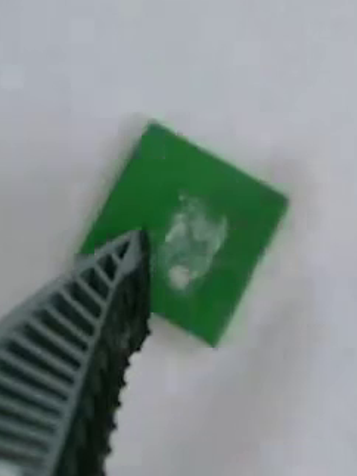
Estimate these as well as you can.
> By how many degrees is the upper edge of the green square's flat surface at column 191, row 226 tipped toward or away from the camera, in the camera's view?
2 degrees away from the camera
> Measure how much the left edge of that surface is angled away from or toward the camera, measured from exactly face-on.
2 degrees away from the camera
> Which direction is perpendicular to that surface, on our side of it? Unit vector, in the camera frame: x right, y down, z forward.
[-0.05, -0.01, -1.00]
